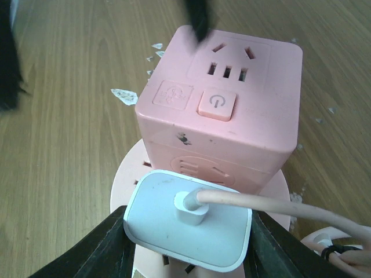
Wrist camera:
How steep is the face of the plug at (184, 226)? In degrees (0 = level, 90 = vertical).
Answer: 9 deg
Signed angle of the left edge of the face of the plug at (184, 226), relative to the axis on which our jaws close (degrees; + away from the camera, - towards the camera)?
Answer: 1
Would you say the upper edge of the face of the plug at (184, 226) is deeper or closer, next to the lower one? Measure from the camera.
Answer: deeper
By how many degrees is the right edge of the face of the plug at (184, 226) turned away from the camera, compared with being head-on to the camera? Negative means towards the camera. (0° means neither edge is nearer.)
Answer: -2
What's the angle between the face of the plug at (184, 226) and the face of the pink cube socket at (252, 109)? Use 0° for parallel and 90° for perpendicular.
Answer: 2 deg
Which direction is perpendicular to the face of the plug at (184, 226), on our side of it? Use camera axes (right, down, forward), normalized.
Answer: (-0.02, -0.50, -0.86)
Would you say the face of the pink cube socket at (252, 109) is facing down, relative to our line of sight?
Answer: nope
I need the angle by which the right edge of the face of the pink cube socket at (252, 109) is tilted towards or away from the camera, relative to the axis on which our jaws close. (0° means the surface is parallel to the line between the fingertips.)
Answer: 2 deg towards
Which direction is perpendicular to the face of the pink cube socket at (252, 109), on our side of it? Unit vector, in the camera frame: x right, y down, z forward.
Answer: (-0.04, -0.48, -0.88)
